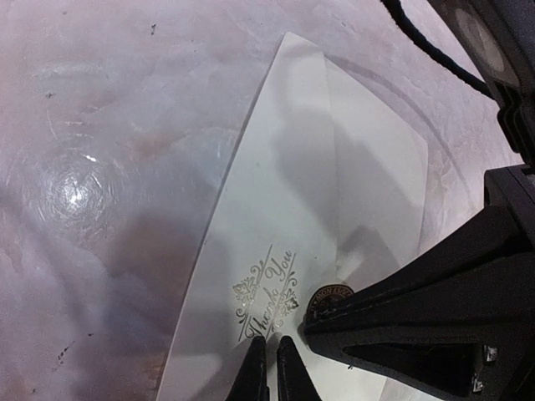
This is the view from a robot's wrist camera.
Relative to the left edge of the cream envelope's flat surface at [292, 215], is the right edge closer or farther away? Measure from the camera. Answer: Farther away
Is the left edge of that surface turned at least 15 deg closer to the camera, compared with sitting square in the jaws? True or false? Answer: True
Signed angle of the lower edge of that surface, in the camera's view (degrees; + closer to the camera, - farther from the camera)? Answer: 6
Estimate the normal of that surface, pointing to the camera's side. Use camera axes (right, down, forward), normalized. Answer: [0.47, -0.13, -0.87]
